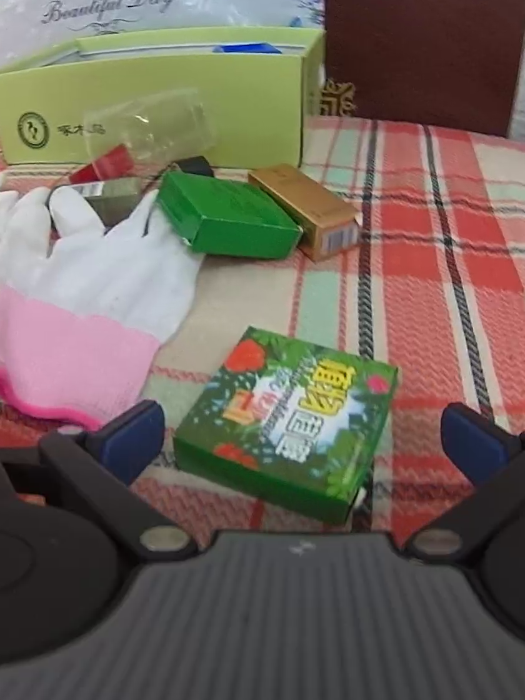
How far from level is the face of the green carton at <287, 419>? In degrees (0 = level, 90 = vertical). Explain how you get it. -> Normal (right, down, forward): (-0.03, -0.70, -0.71)
Up: (-0.02, -0.69, -0.72)
Result: 1°
